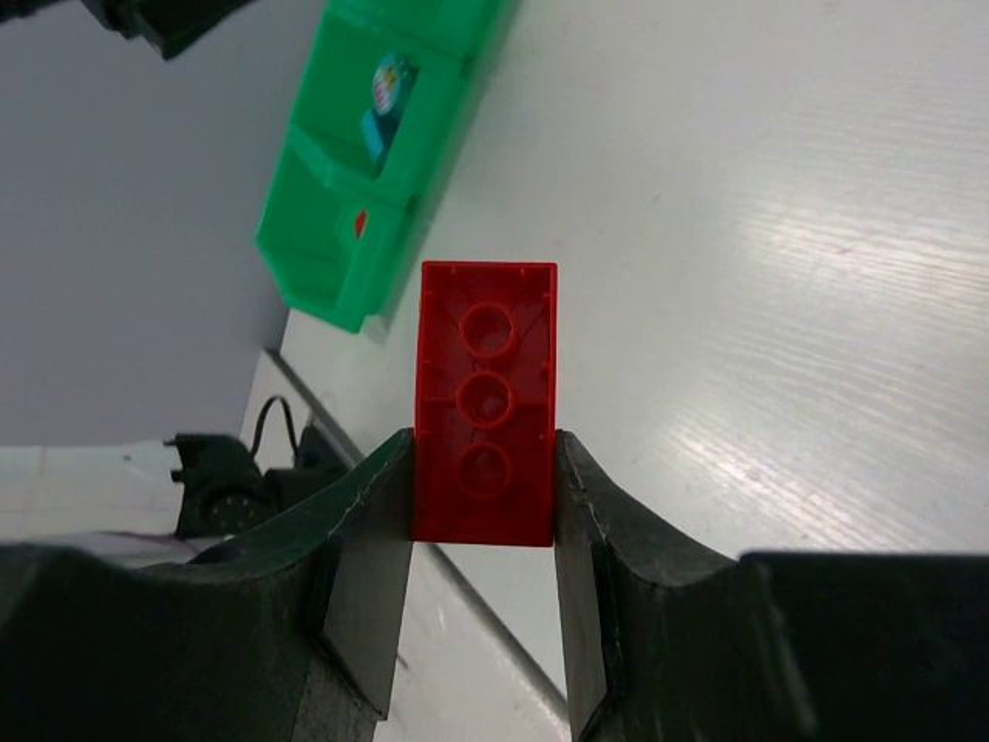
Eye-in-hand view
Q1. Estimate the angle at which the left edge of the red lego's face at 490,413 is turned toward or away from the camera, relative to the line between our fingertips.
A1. Away by 3°.

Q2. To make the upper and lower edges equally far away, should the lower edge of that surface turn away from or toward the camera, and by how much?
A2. Turn it away from the camera by 5°.

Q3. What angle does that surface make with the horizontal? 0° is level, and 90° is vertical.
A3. 46°.

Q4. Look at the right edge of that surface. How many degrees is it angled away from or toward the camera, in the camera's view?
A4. Toward by 5°.

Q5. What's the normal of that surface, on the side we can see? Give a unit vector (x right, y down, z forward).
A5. x=-0.08, y=-0.15, z=-0.99

